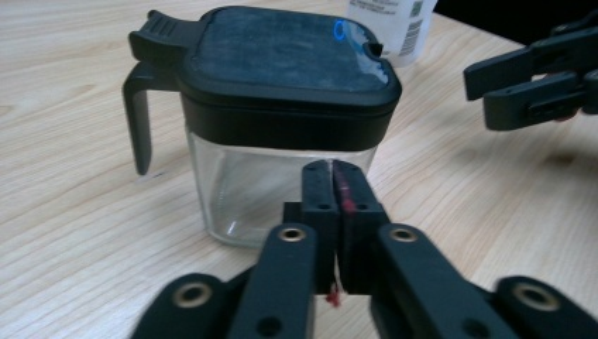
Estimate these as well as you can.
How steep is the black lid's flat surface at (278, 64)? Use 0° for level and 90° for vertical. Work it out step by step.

Normal (right, down, forward): (0.11, -0.68, -0.73)
Up: (0.11, -0.70, -0.70)
Result: 2°

